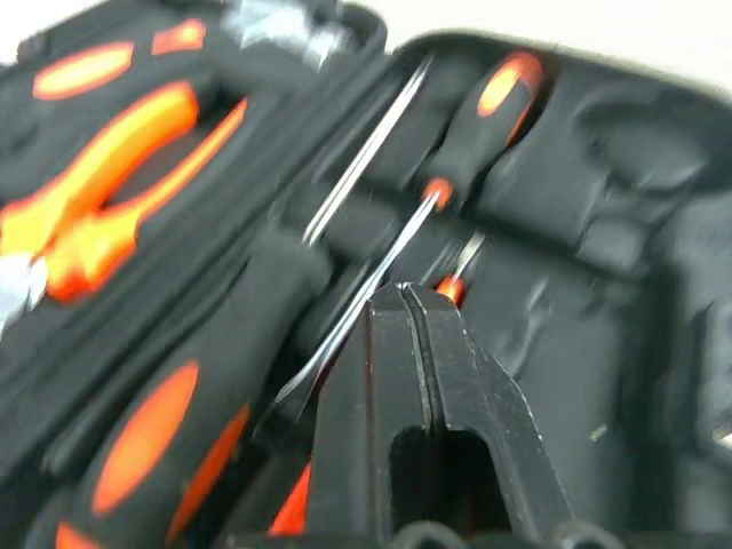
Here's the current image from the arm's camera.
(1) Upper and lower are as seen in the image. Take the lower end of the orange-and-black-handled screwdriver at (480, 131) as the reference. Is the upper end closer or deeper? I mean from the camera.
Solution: Deeper.
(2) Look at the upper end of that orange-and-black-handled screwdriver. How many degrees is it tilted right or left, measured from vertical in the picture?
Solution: 36° right.
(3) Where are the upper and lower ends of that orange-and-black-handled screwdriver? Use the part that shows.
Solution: (534, 56) and (432, 198)
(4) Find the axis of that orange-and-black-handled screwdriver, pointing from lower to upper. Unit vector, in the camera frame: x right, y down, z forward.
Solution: (0.52, -0.71, 0.48)
